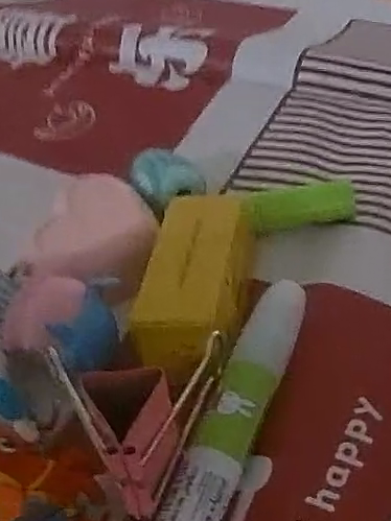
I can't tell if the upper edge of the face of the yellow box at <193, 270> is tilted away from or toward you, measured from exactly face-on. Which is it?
Away from me
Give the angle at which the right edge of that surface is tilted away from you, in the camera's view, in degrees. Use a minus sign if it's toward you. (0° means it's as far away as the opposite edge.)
-12
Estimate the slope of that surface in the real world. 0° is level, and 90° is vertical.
3°
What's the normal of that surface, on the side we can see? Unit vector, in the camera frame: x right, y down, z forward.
x=-0.14, y=-0.74, z=-0.66
